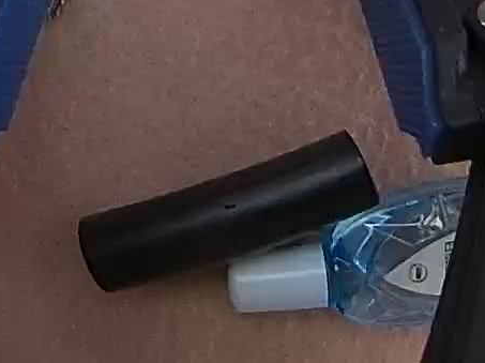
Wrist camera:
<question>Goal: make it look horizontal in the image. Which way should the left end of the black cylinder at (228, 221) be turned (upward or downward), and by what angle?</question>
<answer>turn it 20 degrees up</answer>
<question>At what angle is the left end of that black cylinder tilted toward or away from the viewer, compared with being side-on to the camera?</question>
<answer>7 degrees away</answer>
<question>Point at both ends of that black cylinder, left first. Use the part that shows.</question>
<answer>(86, 264) and (366, 163)</answer>
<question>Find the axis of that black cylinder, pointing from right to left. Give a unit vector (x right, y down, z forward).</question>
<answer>x=-0.92, y=0.39, z=0.08</answer>
